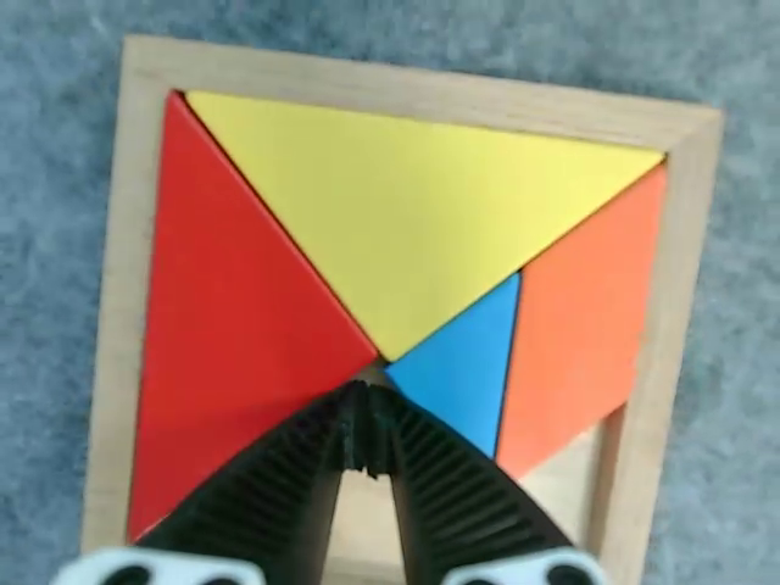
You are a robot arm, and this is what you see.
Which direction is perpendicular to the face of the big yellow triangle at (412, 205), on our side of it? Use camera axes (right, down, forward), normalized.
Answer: [-0.05, 0.03, -1.00]
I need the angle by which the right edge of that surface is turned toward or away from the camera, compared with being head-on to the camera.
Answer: toward by 1°
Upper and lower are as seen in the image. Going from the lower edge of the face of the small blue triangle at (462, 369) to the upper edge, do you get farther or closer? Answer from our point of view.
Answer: closer
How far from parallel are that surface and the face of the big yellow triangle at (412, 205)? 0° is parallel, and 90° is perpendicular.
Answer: 4°
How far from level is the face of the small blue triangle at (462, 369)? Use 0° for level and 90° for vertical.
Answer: 2°
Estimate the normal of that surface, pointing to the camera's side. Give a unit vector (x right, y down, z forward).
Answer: [-0.06, 0.10, -0.99]
